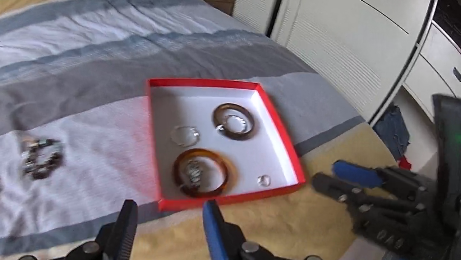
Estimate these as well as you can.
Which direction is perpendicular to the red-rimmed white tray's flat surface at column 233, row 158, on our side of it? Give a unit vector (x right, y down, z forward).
[0.32, -0.63, -0.71]
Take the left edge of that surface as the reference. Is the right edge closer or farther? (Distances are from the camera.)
farther
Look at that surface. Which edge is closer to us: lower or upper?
lower
